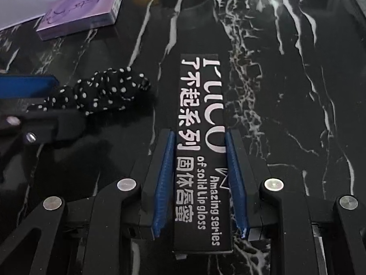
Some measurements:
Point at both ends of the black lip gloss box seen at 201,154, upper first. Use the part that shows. 199,54 and 202,253
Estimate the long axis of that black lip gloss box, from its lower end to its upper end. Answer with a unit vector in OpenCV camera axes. x=0.03, y=-0.90, z=0.43
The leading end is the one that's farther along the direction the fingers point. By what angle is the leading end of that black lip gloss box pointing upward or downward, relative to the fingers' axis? 34° up
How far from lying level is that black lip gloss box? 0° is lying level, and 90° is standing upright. 2°
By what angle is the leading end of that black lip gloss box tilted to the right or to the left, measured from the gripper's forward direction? 1° left
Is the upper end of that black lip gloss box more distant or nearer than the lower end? more distant
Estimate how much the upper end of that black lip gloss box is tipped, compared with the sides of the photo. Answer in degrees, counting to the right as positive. -1
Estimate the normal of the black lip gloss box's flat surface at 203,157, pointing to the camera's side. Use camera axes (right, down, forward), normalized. x=-0.06, y=-0.43, z=-0.90
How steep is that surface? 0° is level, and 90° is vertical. 6°
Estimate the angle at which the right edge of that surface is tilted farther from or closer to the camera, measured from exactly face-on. 0°
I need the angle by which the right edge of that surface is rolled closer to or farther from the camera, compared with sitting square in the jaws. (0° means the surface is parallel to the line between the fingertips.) 1° closer
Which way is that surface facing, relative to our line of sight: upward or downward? up
